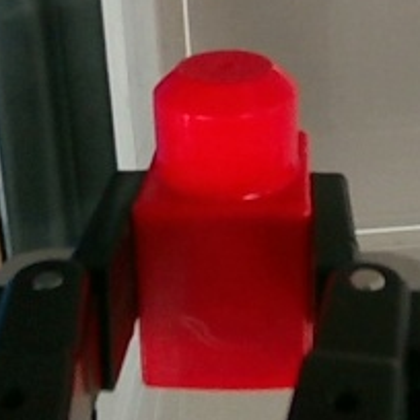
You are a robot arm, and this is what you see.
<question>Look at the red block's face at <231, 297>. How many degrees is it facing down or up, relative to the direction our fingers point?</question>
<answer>5° down</answer>
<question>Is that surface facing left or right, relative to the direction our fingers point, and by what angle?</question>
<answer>1° left</answer>
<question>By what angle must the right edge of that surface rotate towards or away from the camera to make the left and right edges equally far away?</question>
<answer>Turn it 5° away from the camera</answer>
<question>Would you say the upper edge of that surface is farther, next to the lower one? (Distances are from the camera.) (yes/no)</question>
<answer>No</answer>
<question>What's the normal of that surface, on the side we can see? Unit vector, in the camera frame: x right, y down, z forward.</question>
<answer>x=-0.10, y=0.47, z=-0.88</answer>
